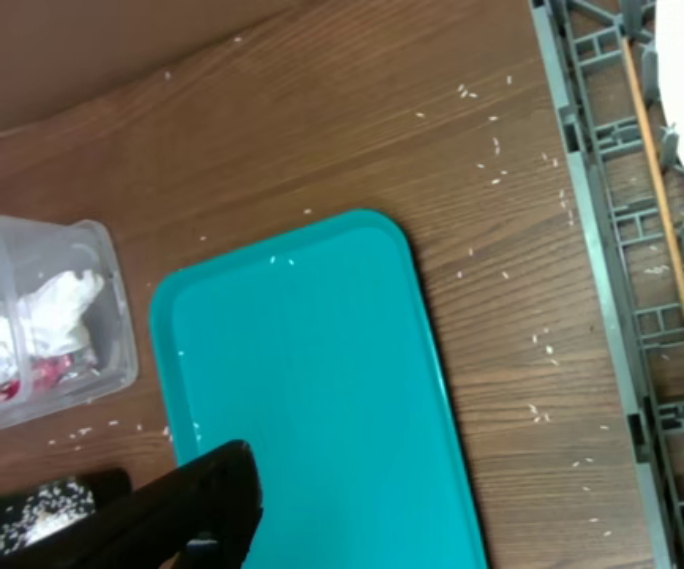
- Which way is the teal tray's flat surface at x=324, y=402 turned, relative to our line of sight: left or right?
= Left
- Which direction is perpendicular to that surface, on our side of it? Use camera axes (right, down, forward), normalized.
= x=-0.56, y=0.00, z=-0.83
